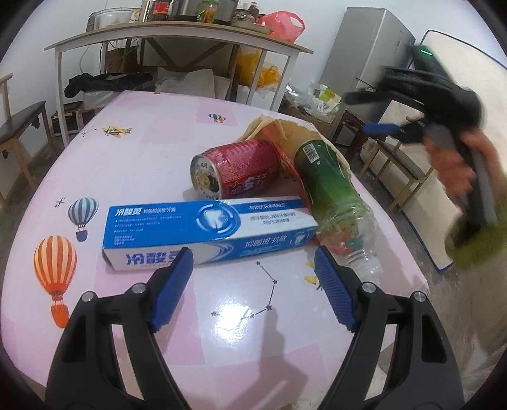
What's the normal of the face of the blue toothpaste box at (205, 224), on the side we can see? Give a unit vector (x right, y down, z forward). [0.25, -0.68, -0.69]
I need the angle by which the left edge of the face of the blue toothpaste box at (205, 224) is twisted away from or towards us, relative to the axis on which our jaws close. 14 deg towards us
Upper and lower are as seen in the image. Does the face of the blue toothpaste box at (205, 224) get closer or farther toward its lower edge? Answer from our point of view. Closer
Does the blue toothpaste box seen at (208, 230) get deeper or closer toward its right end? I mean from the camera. Deeper
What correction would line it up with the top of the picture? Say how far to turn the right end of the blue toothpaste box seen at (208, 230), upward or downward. Turn it 6 deg downward
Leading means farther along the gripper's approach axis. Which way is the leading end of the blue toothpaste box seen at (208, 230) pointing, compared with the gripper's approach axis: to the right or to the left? To the right
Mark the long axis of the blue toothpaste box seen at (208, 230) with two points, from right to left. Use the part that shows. (315, 216) and (101, 239)
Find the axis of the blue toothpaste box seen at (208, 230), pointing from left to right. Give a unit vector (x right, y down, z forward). [0.91, -0.08, 0.40]
